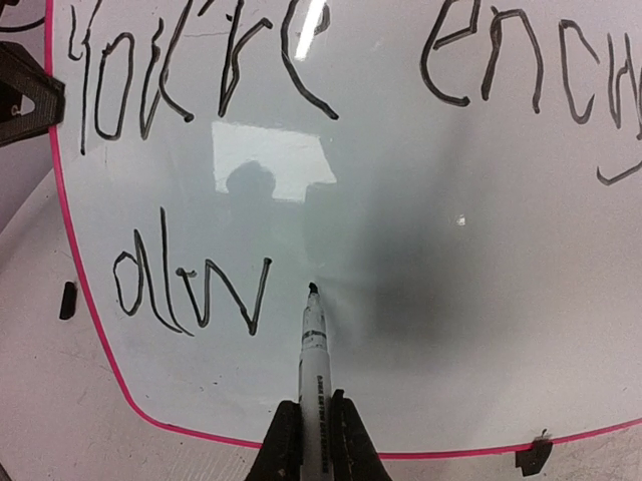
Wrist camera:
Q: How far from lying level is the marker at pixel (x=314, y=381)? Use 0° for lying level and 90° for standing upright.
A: 29 deg
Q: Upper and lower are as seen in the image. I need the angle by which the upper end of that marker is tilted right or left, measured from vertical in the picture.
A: 0 deg
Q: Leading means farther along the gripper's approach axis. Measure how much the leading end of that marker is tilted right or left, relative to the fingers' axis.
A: 0 deg
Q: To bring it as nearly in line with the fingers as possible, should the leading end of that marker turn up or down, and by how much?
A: Turn it down by 1 deg
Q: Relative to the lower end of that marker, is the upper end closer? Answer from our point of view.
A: No
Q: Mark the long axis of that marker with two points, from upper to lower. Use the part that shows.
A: (x=314, y=283) and (x=315, y=480)
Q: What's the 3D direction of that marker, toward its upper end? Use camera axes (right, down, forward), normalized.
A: [-0.02, -0.46, 0.89]
